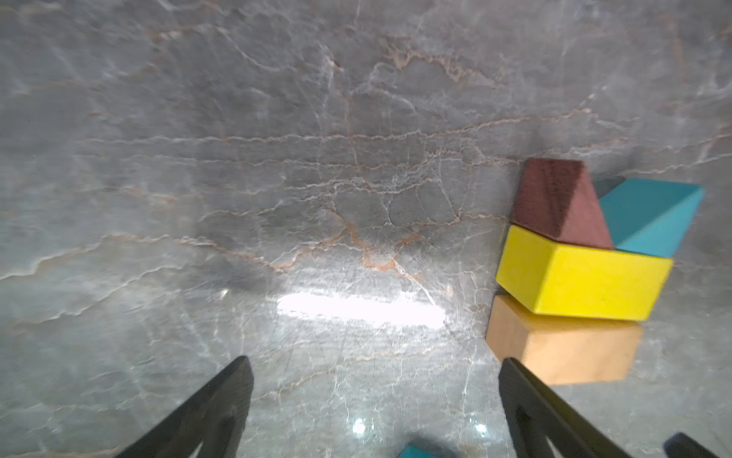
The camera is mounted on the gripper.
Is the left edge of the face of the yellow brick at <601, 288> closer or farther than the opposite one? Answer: closer
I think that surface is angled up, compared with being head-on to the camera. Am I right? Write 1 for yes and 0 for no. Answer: 0
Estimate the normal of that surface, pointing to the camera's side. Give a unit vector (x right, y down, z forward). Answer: [0.10, 0.32, -0.94]
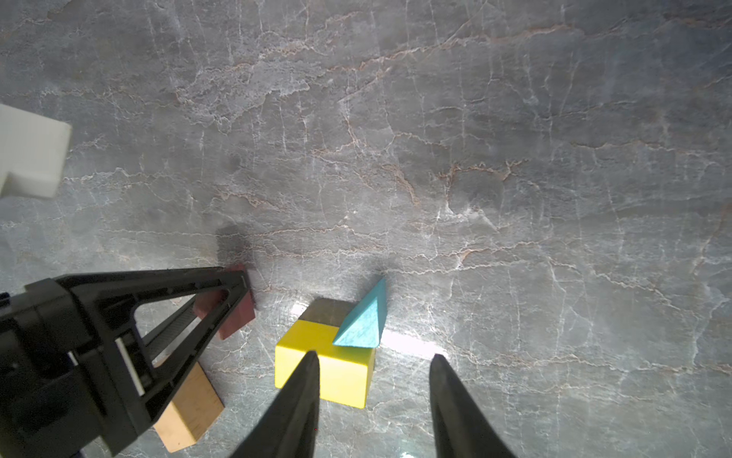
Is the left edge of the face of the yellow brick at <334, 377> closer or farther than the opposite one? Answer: farther
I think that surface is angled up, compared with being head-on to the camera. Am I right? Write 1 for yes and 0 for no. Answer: 0
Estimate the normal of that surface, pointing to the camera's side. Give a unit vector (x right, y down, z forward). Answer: [-0.20, 0.21, -0.96]
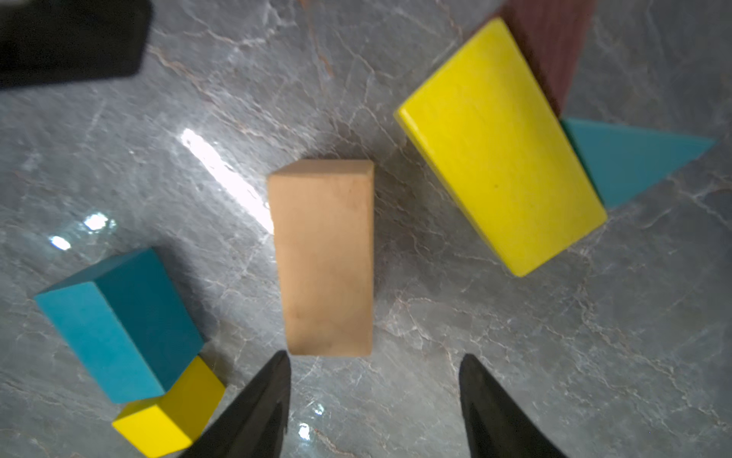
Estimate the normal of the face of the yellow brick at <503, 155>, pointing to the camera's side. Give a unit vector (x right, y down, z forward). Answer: [-0.02, 0.36, -0.93]
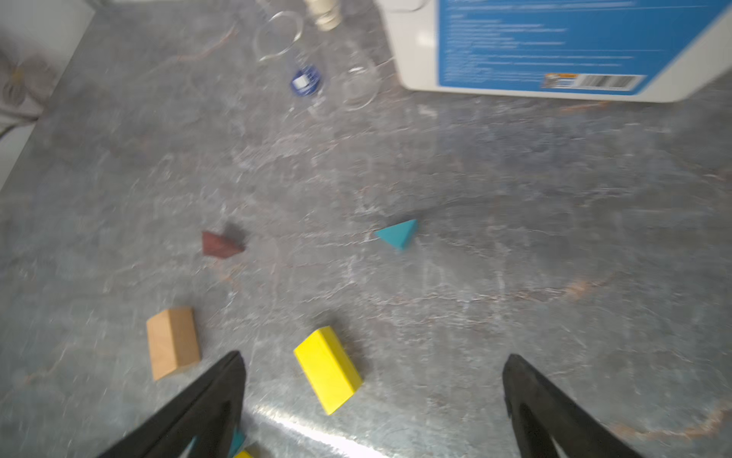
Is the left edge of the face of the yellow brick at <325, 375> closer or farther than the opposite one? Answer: farther
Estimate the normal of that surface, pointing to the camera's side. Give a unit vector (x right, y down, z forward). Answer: [-0.27, -0.23, -0.94]
